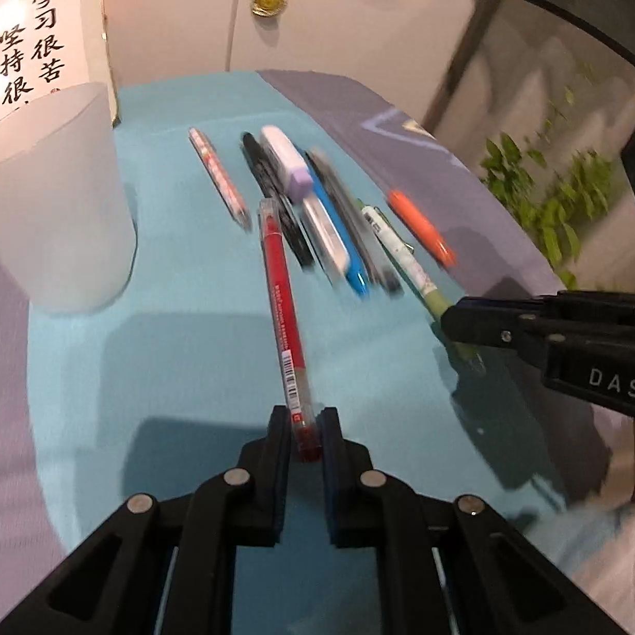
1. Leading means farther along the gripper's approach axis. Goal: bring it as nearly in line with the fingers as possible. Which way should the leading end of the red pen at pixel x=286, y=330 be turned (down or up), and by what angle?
Turn it 50 degrees down
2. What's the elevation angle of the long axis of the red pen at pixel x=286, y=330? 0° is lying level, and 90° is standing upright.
1 degree
